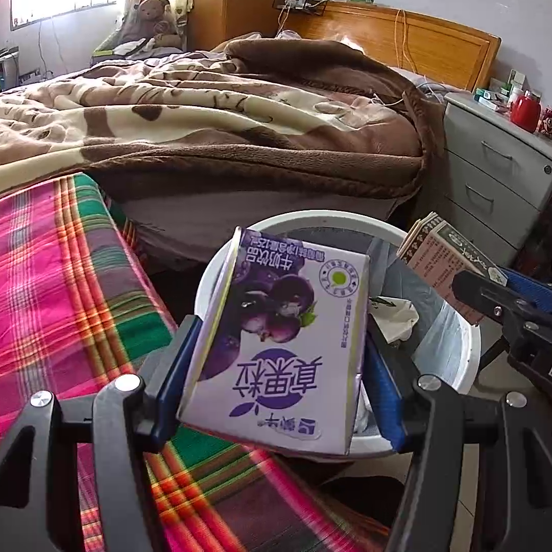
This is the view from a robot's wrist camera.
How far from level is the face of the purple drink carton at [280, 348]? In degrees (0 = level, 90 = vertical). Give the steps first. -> Normal (right, down, forward): (0.10, -0.47, -0.88)
Up: (0.08, -0.67, -0.74)
Result: 14°
